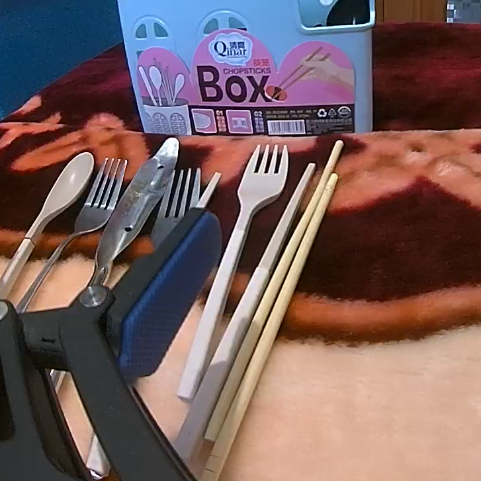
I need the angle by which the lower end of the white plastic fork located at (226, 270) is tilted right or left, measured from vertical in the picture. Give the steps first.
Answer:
Ends: lower (183, 399); upper (276, 142)
Result: 20° left
